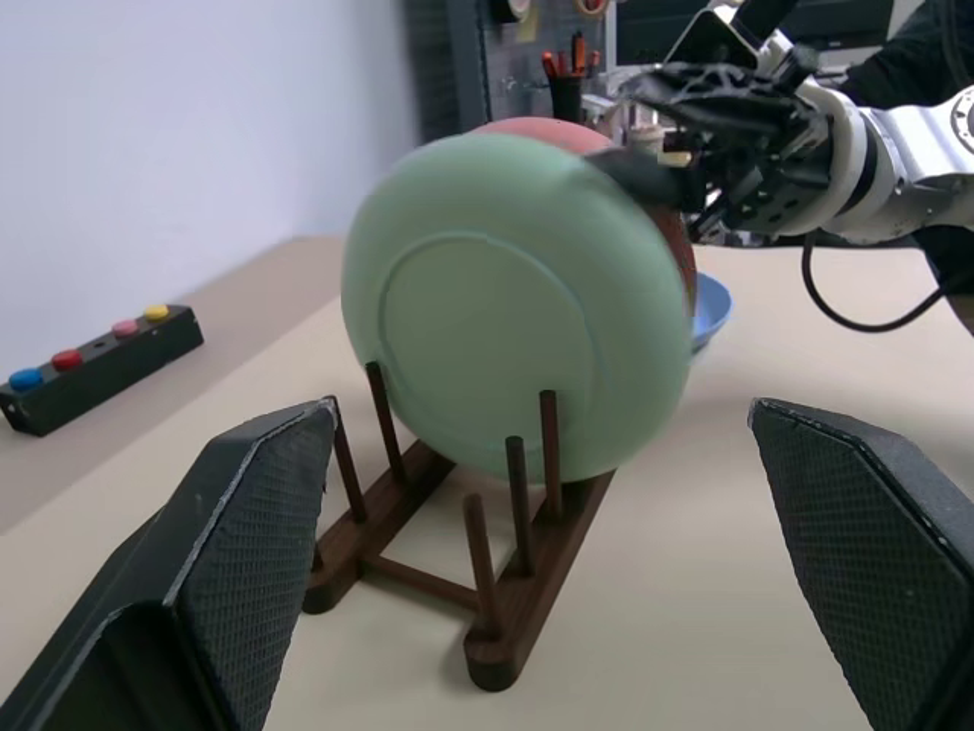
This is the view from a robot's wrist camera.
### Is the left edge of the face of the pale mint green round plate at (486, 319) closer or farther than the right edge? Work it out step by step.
Normal (right, down, forward): (-0.44, 0.48, -0.76)
Result: farther

